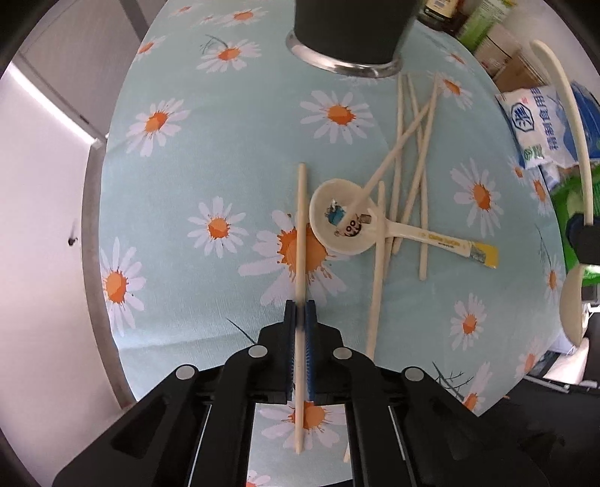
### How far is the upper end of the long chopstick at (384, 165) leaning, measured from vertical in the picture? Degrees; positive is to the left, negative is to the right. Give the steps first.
Ends: upper (429, 103); lower (337, 228)
Result: -36

